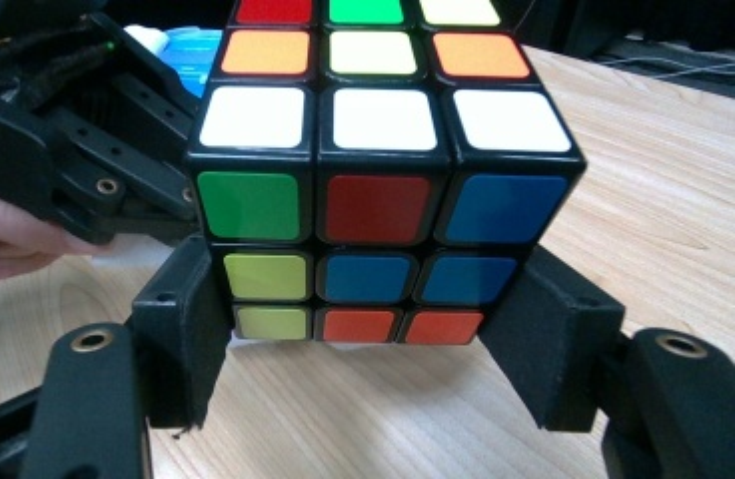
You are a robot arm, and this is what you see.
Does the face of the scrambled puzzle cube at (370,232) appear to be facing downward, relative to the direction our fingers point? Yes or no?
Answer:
yes
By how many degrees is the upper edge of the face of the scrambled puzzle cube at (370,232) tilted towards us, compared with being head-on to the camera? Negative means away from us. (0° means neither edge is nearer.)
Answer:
49
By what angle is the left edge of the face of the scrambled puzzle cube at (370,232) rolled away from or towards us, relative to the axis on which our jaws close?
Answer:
away from us by 1 degree
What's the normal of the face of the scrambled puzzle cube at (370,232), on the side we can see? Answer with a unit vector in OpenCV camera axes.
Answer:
[0.07, 0.76, -0.64]
